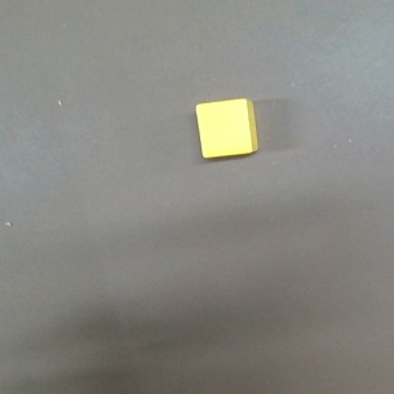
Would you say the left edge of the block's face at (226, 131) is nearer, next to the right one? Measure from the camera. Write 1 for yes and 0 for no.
0

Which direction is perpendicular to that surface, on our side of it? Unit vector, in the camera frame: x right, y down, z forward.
x=-0.27, y=0.10, z=-0.96

